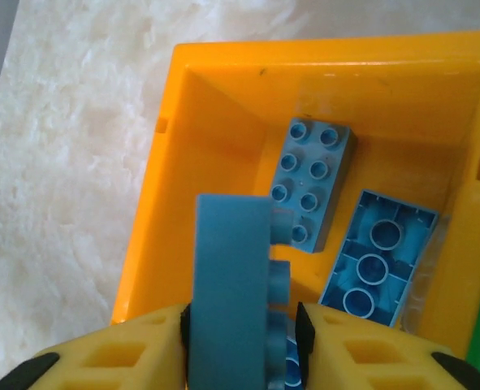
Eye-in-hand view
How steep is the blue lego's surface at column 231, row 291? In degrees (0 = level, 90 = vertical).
27 degrees
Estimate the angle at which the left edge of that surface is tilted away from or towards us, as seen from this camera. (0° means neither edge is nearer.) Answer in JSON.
{"direction": "away", "degrees": 6}
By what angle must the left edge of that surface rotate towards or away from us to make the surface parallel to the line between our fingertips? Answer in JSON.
{"turn": "towards", "degrees": 4}
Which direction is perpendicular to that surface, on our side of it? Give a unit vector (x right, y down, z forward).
x=-0.07, y=-0.04, z=-1.00
